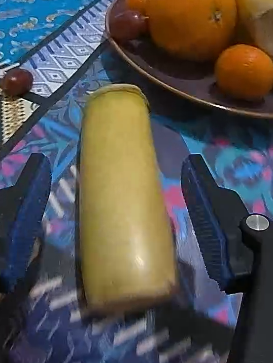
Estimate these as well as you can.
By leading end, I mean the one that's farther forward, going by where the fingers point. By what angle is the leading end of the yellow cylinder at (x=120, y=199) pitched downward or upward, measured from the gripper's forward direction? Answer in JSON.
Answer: {"direction": "up", "degrees": 26}
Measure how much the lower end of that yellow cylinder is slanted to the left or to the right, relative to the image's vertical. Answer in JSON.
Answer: {"direction": "right", "degrees": 4}
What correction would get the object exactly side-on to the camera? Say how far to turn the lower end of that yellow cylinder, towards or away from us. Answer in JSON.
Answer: {"turn": "away", "degrees": 33}
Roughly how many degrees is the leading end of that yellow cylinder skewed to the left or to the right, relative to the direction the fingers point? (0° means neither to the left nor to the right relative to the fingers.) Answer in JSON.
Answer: {"direction": "left", "degrees": 3}
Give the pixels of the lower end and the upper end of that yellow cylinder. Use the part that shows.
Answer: (x=128, y=312) and (x=111, y=84)
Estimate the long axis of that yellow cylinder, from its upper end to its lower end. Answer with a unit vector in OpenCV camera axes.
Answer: (0.10, 0.85, -0.52)
